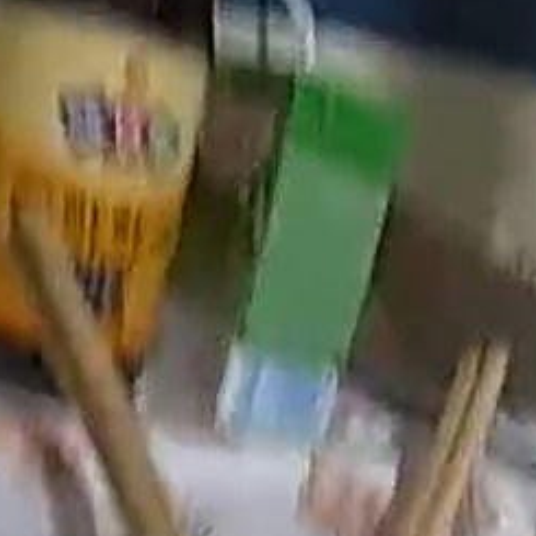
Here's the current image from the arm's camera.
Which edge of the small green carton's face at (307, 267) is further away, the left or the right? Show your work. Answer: Normal (right, down, forward): [0.48, 0.21, -0.85]
Result: the right edge
